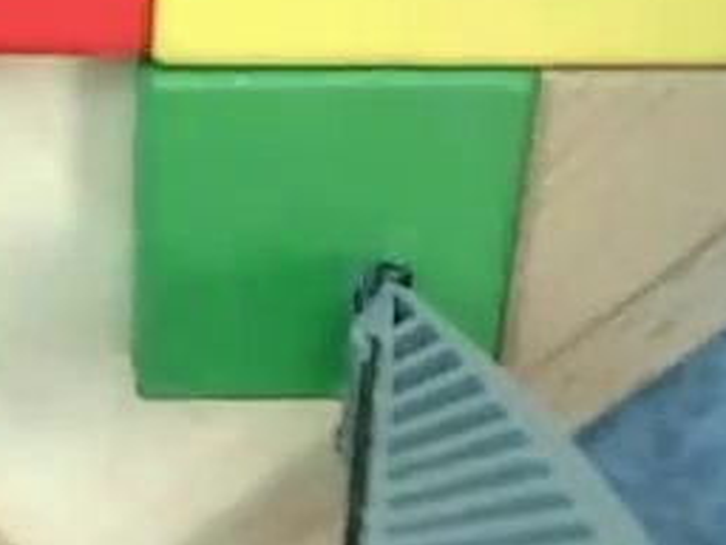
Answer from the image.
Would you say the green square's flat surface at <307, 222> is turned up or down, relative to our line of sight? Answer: down
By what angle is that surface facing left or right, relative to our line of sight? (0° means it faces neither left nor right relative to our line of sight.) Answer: 10 deg right
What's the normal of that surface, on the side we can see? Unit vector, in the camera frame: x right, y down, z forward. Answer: x=0.19, y=0.49, z=-0.85
